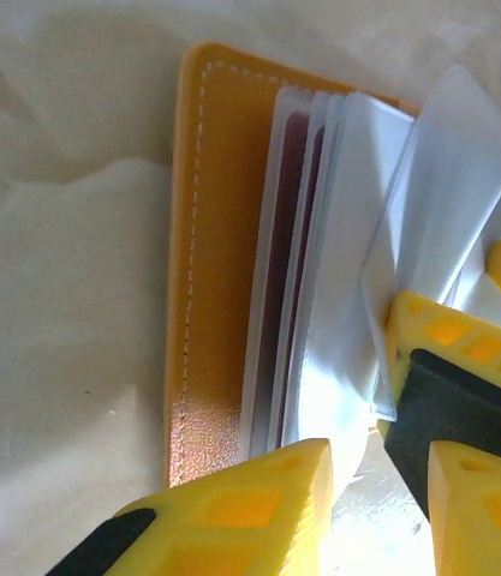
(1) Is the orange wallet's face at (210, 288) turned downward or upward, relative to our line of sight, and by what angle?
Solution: downward by 21 degrees
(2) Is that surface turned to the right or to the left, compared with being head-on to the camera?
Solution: to the right
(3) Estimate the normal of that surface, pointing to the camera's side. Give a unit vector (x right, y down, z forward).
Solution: x=0.60, y=0.30, z=-0.74
